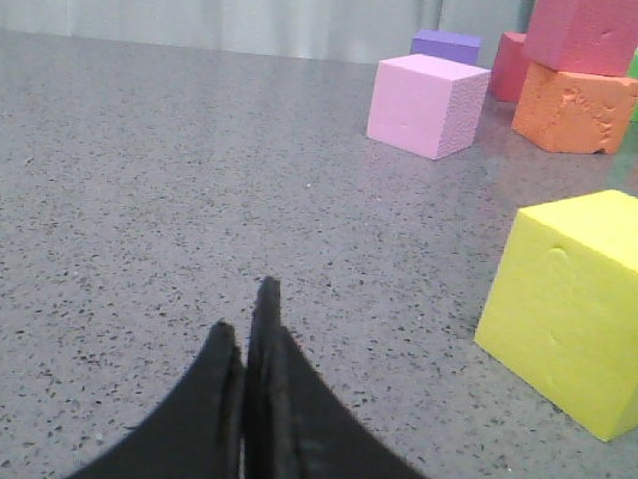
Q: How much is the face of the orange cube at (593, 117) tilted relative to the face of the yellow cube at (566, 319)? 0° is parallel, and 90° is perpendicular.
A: 68 degrees.
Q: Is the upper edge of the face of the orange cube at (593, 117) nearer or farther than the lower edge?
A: Nearer.
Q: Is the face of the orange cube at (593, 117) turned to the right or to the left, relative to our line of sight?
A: To the right.
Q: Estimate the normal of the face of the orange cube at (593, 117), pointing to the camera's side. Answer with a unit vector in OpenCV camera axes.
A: x=0.20, y=0.50, z=-0.84
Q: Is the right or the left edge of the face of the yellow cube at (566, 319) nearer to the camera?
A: The right edge.
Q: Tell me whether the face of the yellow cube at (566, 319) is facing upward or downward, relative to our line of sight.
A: Downward.
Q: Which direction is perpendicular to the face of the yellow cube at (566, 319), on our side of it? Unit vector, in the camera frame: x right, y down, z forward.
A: x=-0.82, y=0.15, z=-0.55
